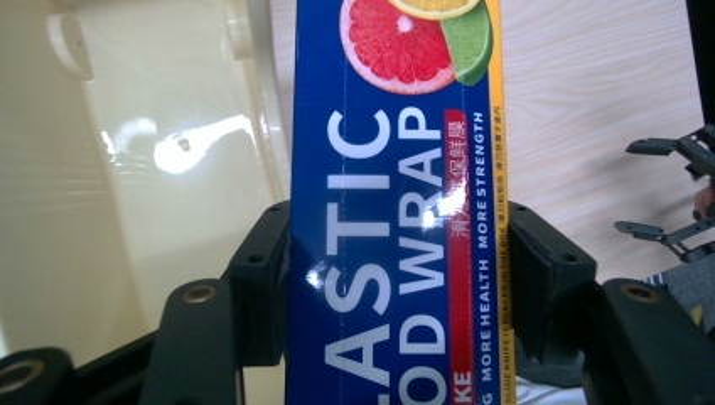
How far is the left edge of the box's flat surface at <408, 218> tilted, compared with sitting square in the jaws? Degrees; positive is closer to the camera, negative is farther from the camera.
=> 3
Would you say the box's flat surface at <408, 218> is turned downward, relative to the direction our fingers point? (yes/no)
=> no
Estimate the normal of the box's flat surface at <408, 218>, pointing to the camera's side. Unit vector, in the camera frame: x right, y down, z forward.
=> x=0.05, y=-0.14, z=-0.99
